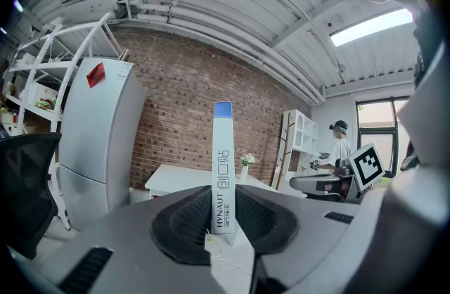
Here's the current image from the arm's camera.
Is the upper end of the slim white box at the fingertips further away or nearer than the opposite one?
further away
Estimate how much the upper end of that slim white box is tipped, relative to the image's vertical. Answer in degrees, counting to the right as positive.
-1
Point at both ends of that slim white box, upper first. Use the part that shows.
(223, 102) and (224, 233)
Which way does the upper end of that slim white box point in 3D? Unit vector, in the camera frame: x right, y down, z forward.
x=-0.02, y=-0.96, z=0.28
